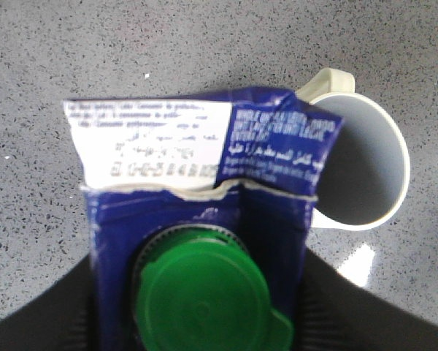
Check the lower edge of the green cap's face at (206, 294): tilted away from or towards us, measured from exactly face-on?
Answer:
away
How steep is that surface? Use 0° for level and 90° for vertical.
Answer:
15°
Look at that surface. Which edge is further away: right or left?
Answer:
the right edge
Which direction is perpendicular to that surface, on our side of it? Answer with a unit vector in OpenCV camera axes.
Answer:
[0.18, 0.11, -0.98]
